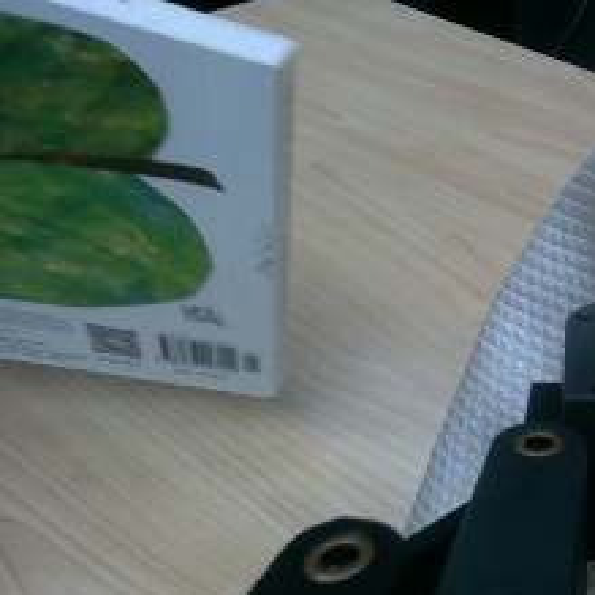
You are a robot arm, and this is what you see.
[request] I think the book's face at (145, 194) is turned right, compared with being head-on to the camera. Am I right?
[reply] Nope.
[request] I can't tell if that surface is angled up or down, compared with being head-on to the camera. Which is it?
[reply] Down.
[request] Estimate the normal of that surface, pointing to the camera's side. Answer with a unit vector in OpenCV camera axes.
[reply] x=-0.27, y=0.66, z=-0.70
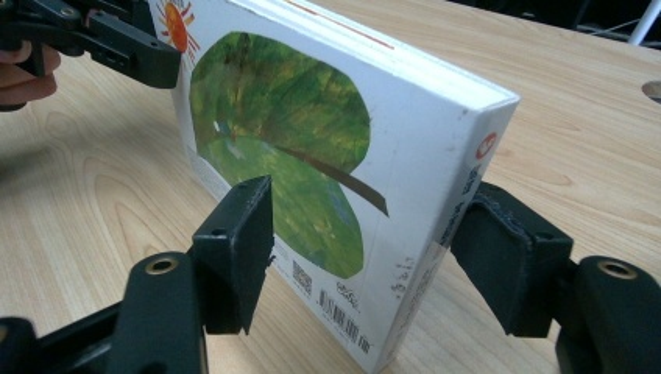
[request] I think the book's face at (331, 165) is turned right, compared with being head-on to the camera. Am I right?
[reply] Nope.
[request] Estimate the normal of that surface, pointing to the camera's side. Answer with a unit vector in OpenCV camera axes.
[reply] x=-0.73, y=0.33, z=-0.59
